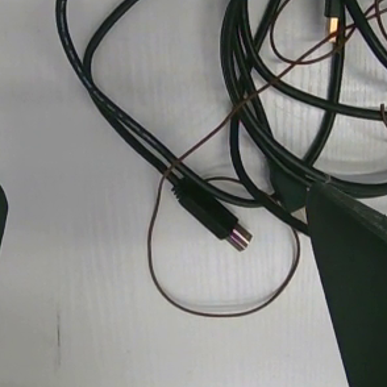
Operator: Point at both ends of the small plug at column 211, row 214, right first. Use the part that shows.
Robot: column 248, row 245 and column 175, row 184
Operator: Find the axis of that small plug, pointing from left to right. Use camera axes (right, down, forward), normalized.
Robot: (0.75, 0.63, 0.18)
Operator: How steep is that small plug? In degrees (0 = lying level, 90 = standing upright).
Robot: 1°
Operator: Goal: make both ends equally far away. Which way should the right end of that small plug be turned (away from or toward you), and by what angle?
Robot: turn it 14° toward me
